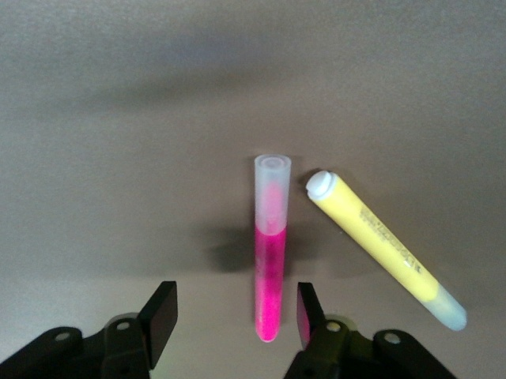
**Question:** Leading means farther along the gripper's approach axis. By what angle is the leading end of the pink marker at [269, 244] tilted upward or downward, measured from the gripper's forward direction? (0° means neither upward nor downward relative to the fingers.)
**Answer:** Downward by 61 deg

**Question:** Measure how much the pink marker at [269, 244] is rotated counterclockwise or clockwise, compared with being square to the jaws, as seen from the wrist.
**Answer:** Clockwise by 2 deg

